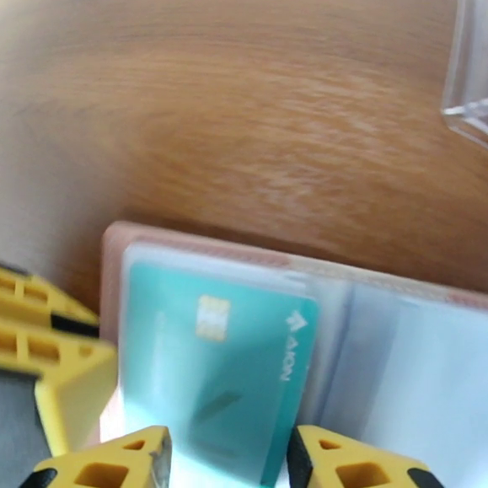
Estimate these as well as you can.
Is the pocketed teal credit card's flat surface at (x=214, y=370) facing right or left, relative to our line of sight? Left.
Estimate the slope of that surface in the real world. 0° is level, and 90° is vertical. 2°.
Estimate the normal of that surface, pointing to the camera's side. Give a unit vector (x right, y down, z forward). x=-0.30, y=0.02, z=-0.95
